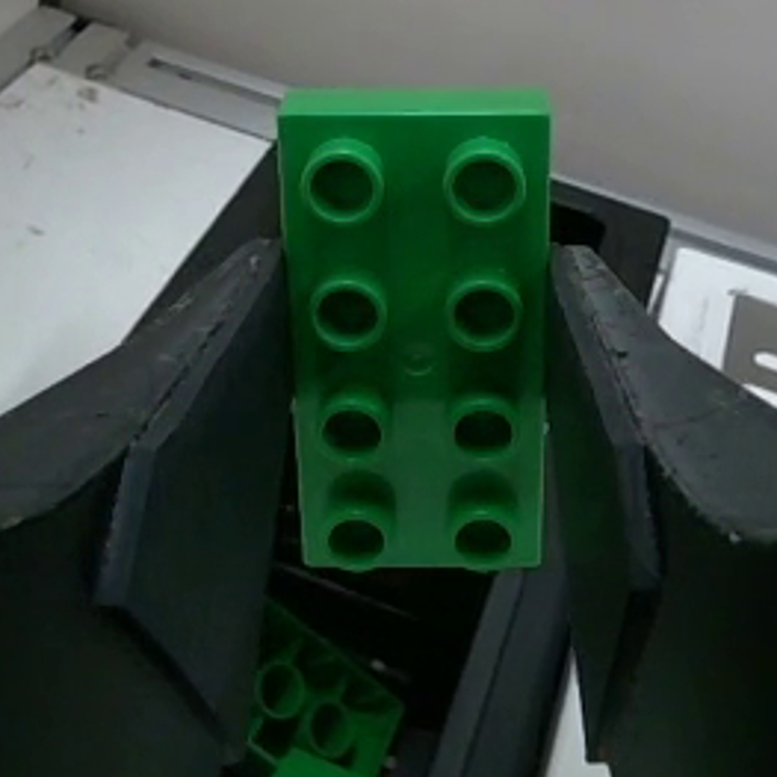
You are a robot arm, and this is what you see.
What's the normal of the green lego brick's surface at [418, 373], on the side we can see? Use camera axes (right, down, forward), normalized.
[-0.04, 0.52, -0.85]
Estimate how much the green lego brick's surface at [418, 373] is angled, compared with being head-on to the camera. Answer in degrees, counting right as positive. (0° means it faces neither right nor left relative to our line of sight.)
-1
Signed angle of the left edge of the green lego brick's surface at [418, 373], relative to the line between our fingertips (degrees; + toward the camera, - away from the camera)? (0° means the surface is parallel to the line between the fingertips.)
1
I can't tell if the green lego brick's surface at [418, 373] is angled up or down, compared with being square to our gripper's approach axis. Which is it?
Up.
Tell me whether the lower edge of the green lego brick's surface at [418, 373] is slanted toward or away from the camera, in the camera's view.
Away.
